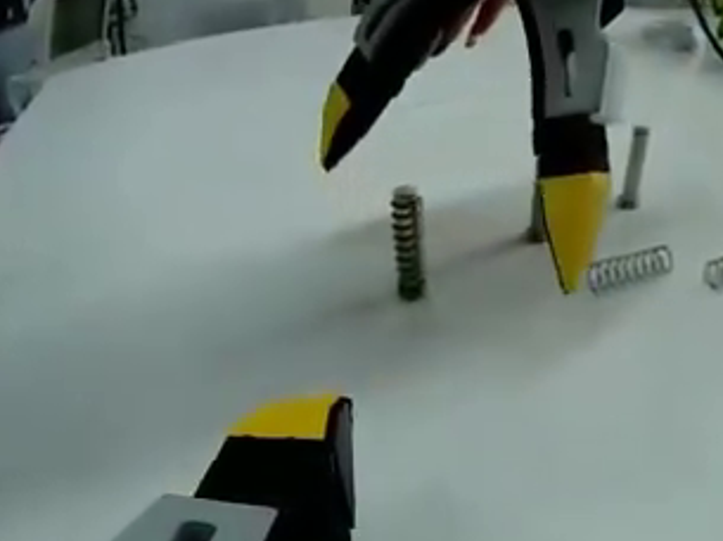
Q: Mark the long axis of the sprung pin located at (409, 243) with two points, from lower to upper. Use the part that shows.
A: (413, 300) and (406, 186)
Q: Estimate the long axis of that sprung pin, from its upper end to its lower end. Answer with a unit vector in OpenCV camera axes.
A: [0.10, 0.80, 0.59]
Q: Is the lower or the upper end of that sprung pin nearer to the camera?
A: upper
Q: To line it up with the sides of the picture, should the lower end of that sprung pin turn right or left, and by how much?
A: turn it 3 degrees left
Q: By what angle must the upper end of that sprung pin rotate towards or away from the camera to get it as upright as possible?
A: 0 degrees
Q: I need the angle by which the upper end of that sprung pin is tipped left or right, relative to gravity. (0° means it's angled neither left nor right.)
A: 1 degree right
